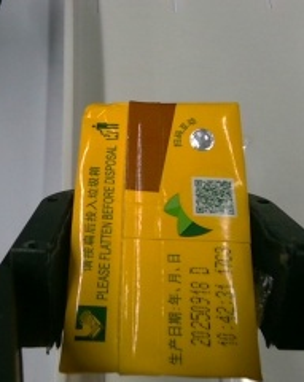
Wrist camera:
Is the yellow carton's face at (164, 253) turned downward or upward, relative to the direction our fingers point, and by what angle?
37° up
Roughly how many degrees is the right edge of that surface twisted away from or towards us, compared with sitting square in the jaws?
3° towards
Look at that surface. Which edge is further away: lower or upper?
Upper
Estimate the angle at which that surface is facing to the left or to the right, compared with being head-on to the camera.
5° right
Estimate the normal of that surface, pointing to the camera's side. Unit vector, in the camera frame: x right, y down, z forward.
(0.05, -0.35, -0.94)
